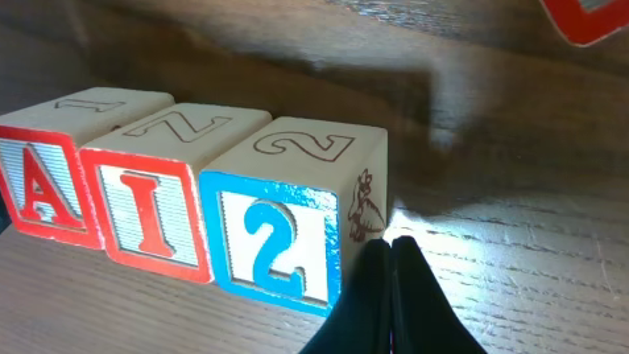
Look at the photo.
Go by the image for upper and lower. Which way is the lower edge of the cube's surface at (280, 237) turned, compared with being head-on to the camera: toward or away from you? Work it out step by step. Normal (right, down, forward): (-0.42, 0.44, -0.79)
Result: away from me
